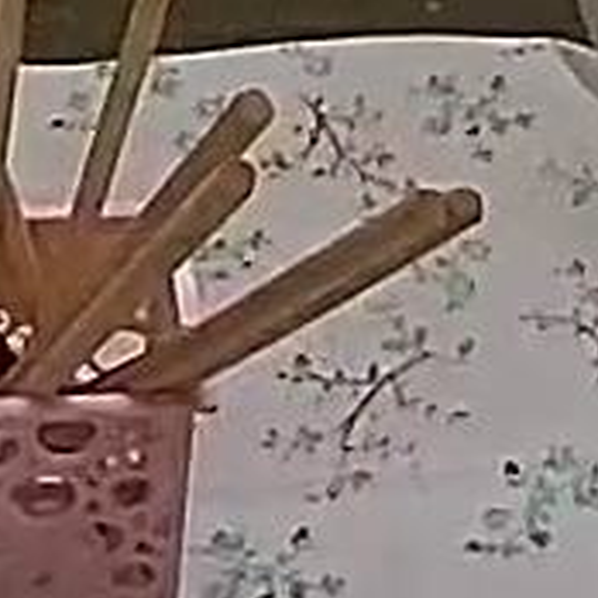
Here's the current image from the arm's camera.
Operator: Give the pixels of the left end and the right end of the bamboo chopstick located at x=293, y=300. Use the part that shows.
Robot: x=110, y=404 and x=474, y=192
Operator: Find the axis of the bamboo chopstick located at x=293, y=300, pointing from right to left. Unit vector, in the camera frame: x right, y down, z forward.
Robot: x=-0.57, y=0.33, z=0.75
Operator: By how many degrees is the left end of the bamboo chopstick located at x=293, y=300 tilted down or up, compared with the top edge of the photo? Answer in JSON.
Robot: {"direction": "down", "degrees": 30}
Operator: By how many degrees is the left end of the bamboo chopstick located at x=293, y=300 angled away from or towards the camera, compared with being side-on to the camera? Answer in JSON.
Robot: {"direction": "away", "degrees": 49}
